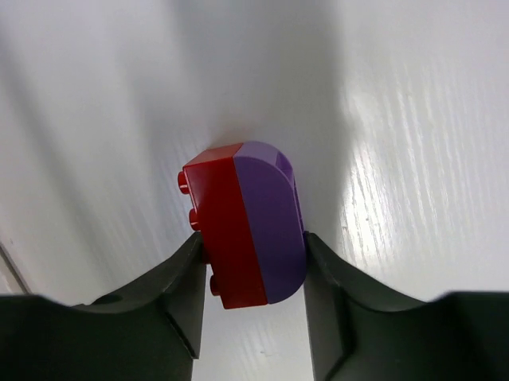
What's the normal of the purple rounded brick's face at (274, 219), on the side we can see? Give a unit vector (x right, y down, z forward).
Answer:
[0.01, 0.29, -0.96]
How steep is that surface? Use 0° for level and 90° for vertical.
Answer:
7 degrees.
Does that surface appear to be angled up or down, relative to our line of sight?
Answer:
Down.
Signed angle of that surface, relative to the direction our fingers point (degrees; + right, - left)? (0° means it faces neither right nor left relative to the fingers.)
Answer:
1
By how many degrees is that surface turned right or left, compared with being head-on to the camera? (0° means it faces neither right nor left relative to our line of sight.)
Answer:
Right by 4 degrees.
